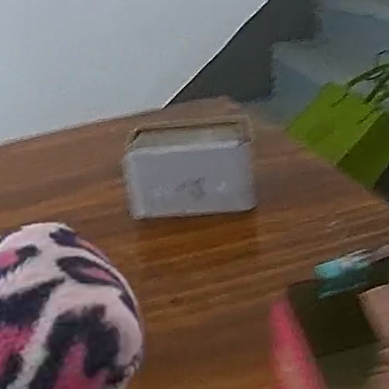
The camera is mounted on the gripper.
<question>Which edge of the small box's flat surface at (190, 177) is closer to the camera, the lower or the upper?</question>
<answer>Upper</answer>
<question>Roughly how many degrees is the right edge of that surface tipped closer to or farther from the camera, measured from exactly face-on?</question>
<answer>4° closer</answer>
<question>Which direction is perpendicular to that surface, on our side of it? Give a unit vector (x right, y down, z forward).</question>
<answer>(-0.05, 0.38, -0.92)</answer>
